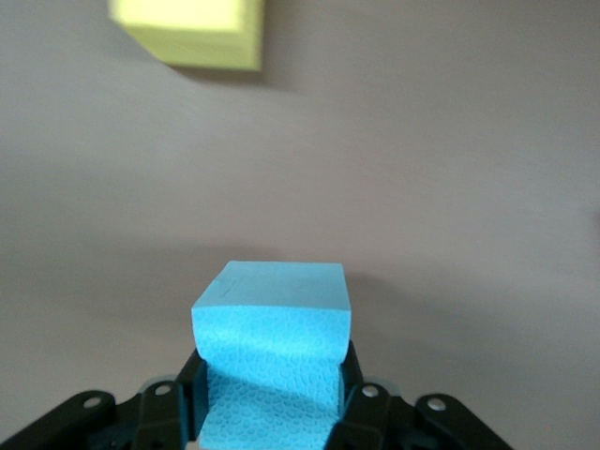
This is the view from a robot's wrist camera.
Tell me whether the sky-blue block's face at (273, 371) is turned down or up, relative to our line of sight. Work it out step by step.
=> Normal (right, down, forward): x=-0.04, y=0.16, z=-0.99
Result: down
